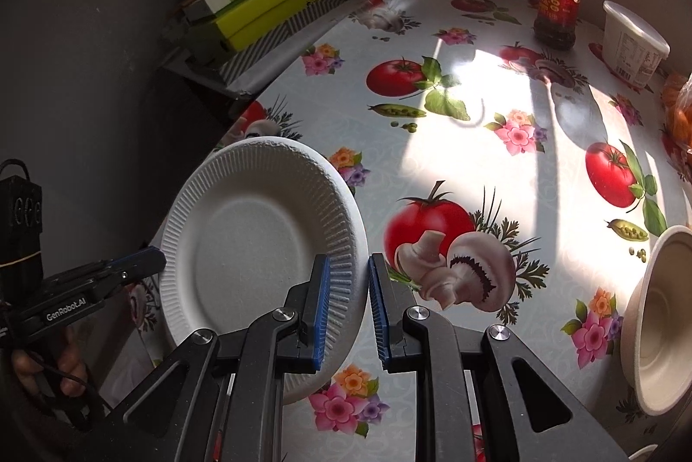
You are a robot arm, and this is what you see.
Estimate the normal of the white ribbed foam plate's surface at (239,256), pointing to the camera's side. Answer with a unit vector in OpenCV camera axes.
[-0.32, -0.21, -0.93]
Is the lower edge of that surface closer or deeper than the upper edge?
closer
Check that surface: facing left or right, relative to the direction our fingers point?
left
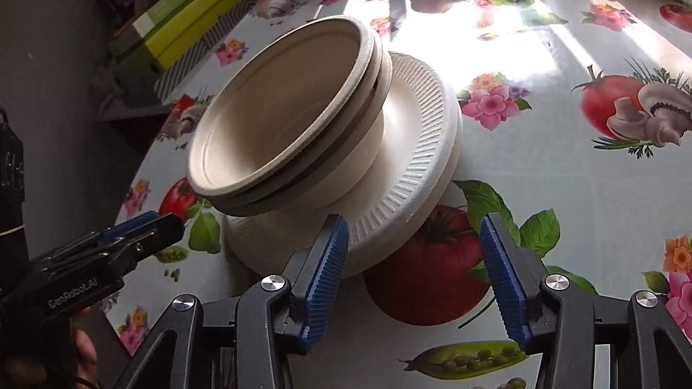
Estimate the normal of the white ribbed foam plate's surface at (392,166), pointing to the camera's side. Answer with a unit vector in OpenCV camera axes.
[-0.58, -0.50, -0.65]
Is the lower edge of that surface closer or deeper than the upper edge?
closer
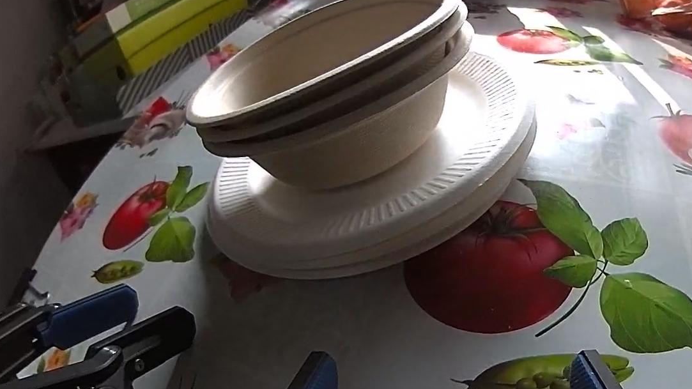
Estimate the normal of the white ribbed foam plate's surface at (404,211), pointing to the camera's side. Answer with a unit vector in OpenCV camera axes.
[-0.42, -0.76, -0.49]
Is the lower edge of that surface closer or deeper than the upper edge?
closer
